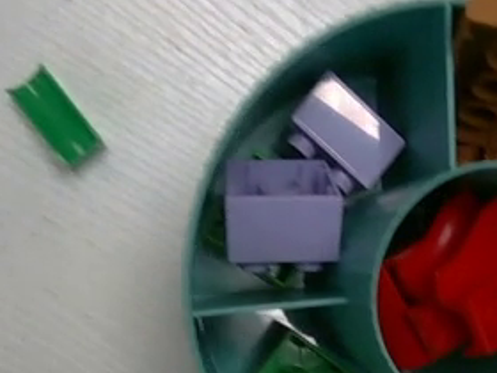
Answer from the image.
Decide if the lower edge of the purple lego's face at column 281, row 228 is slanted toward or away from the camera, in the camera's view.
Away.
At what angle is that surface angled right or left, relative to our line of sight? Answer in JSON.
{"direction": "right", "degrees": 8}
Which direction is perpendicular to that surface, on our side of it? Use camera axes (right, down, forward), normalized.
(0.08, 0.28, -0.96)
